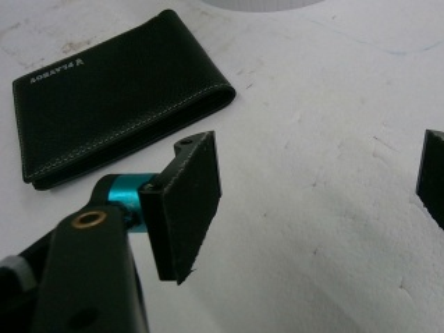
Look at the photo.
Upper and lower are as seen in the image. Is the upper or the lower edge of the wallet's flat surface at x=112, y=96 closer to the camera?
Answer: The lower edge.
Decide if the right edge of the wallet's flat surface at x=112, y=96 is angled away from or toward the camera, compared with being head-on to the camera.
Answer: Toward the camera.
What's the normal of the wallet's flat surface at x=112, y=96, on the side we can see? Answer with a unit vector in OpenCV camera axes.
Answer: [-0.28, -0.52, -0.81]
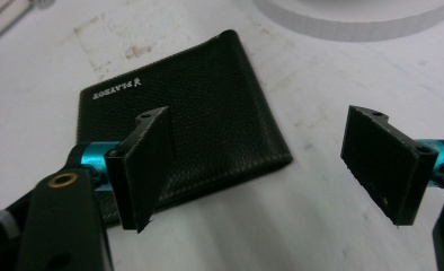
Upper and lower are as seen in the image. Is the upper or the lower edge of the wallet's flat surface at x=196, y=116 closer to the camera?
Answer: The lower edge.
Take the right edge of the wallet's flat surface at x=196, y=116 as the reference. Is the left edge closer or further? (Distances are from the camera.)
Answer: Further.
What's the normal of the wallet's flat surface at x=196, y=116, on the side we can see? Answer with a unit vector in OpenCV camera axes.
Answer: [-0.23, -0.44, -0.87]
